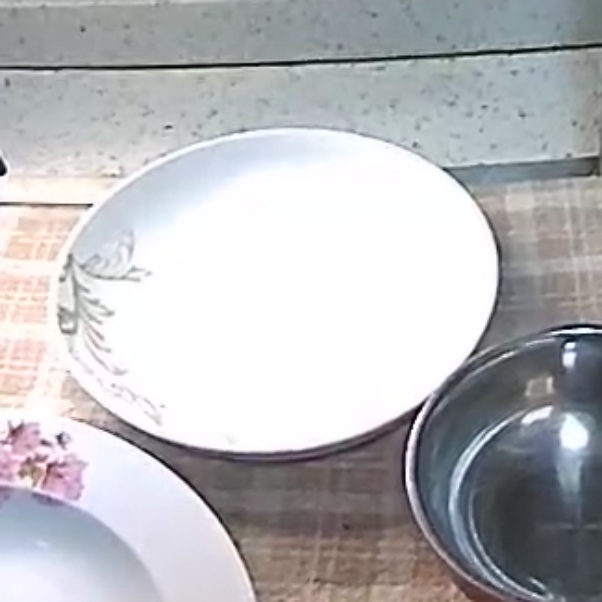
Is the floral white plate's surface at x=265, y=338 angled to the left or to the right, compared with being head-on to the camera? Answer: To the left
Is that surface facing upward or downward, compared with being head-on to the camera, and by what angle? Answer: Upward by 39 degrees
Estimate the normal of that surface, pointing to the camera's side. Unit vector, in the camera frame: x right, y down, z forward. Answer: (-0.11, -0.65, -0.75)
